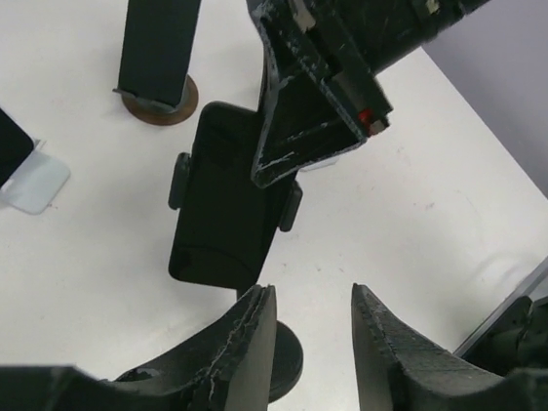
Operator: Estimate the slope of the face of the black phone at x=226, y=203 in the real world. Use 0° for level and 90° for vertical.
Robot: 58°
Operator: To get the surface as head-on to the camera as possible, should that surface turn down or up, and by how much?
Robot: turn it 33° up
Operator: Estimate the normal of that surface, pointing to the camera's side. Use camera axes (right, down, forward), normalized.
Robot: (0.02, 0.55, -0.84)
